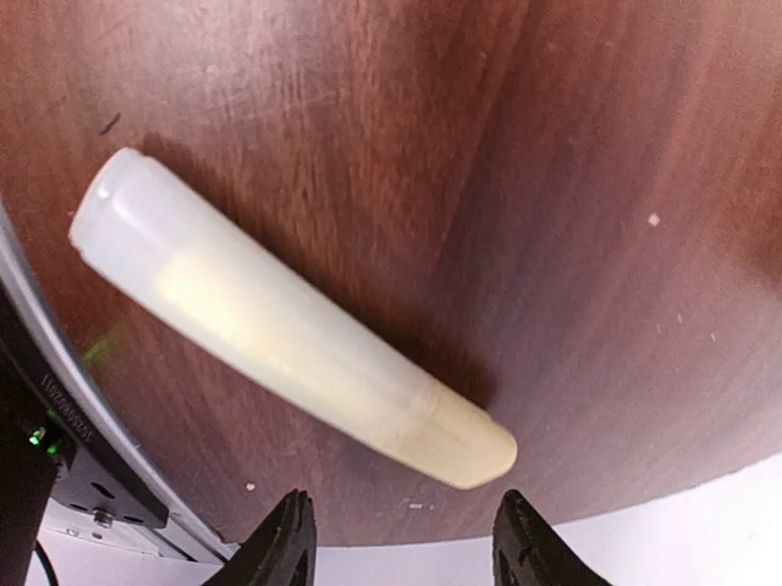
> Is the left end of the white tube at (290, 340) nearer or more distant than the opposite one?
nearer
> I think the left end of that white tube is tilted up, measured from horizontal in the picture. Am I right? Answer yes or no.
yes
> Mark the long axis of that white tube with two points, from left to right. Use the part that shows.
(88, 185) and (506, 473)
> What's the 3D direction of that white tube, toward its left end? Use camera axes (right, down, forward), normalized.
x=-0.68, y=-0.57, z=-0.47
